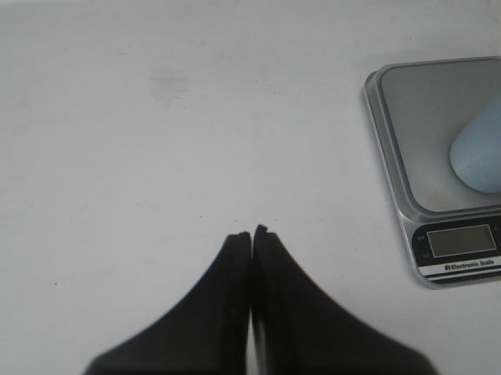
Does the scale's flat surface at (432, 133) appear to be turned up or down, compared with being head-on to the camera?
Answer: Up.
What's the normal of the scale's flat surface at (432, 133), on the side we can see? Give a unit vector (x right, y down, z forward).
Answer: x=0.05, y=-0.31, z=-0.95
